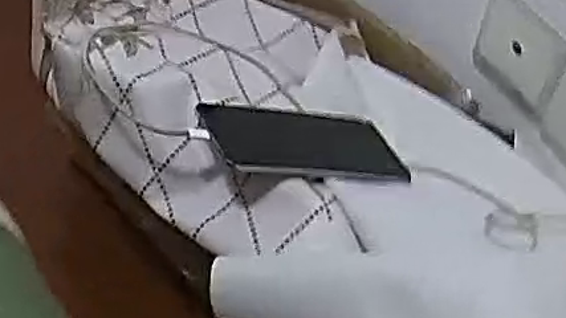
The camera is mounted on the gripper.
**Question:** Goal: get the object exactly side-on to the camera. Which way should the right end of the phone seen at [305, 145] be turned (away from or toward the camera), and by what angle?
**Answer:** turn it toward the camera by 27 degrees

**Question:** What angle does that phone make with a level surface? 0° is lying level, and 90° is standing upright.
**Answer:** 5 degrees

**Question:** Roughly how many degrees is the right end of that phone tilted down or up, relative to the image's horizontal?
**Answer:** down by 6 degrees

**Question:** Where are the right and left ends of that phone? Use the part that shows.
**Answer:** [411, 159] and [197, 135]

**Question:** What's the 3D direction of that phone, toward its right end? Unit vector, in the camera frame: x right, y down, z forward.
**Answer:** [0.91, 0.04, 0.42]

